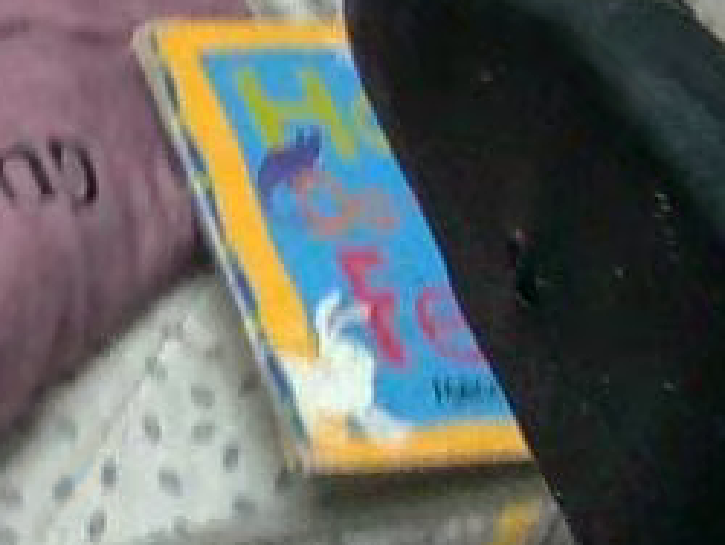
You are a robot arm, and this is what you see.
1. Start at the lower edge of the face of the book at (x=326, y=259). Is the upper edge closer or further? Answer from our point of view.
Further.
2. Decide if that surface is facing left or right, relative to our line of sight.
Right.
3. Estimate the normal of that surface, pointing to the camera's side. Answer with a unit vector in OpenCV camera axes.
(0.34, -0.58, -0.74)
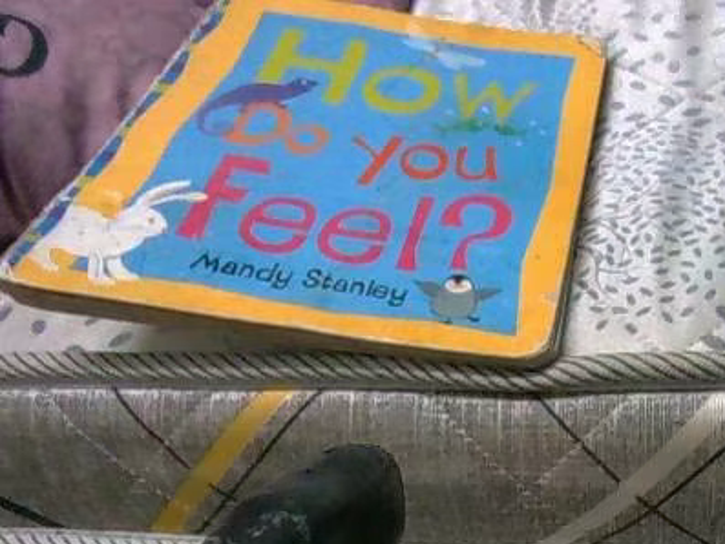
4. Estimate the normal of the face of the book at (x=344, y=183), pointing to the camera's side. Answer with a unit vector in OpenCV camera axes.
(-0.13, -0.72, -0.69)
